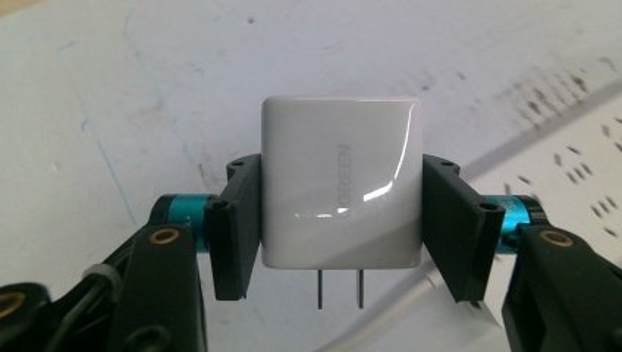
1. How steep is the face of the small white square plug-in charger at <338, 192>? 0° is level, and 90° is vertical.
16°
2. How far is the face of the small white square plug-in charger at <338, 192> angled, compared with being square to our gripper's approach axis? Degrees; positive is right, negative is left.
-1
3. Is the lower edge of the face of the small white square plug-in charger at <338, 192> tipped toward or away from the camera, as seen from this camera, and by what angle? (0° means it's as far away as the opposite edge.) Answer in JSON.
{"direction": "away", "degrees": 6}
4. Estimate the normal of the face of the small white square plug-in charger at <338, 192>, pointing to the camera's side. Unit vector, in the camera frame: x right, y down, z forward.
(-0.02, 0.06, -1.00)
